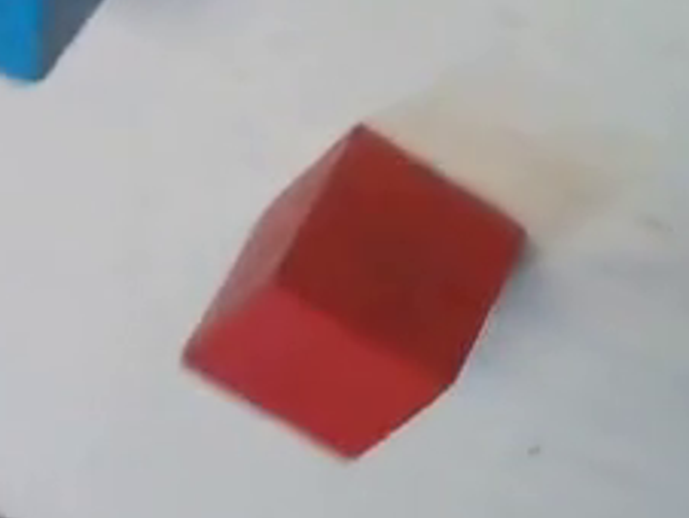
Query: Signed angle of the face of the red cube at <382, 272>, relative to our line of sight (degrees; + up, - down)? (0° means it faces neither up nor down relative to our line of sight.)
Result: 27
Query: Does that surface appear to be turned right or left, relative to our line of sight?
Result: Right
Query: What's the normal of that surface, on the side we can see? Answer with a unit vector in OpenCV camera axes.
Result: [0.45, -0.40, -0.80]
